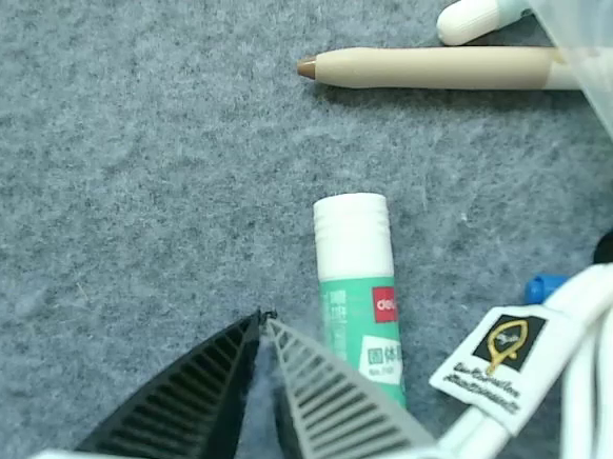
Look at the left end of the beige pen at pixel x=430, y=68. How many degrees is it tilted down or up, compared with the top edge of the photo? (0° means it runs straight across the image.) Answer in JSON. {"direction": "none", "degrees": 0}
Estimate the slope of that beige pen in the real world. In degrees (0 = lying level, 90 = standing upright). 0°
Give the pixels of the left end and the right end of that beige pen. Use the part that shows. x=297, y=68 and x=583, y=70
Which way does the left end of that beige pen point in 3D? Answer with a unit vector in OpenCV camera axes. (-0.99, -0.07, 0.12)
